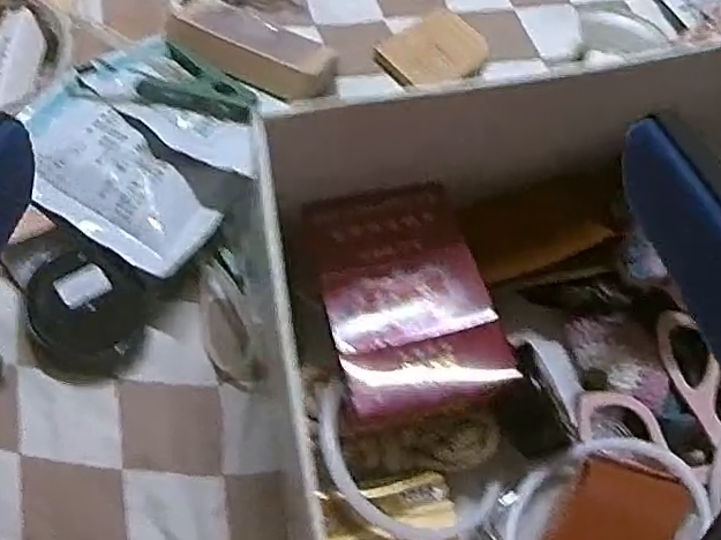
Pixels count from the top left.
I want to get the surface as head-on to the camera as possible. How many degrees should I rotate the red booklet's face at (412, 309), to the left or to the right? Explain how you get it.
Normal (right, down, forward): (0.07, -0.47, -0.88)
Result: turn it 8 degrees left

